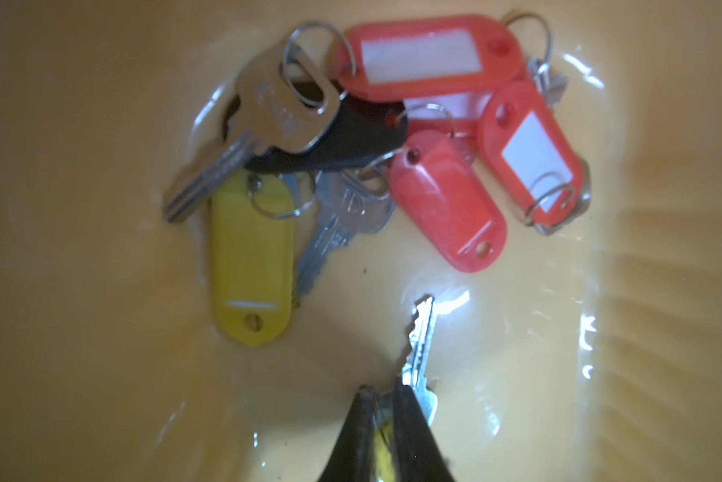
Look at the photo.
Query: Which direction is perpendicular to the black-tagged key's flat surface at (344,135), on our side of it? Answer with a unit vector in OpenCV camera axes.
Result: (-0.01, 0.13, -0.99)
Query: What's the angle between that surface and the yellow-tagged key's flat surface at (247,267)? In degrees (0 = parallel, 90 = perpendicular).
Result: 9°
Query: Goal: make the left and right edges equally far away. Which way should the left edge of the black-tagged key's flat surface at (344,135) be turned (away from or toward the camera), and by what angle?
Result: Turn it toward the camera by 4°
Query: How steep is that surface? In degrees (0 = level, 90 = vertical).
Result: 8°
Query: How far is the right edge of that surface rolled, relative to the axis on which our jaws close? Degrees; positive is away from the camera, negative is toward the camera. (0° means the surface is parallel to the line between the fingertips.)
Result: 4
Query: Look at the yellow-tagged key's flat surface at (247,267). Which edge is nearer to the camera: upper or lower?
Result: Upper
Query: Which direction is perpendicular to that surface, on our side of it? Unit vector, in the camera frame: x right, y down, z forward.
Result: (0.13, 0.20, -0.97)
